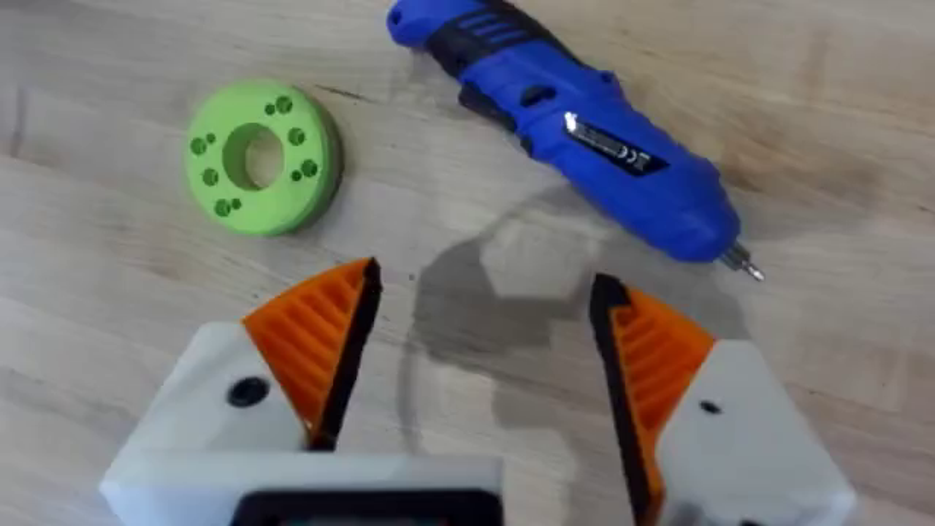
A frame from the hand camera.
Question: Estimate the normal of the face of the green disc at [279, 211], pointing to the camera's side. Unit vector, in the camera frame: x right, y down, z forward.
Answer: x=-0.17, y=0.06, z=-0.98

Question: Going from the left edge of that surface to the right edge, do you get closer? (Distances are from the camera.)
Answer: yes

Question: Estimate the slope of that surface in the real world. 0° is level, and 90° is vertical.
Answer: 0 degrees

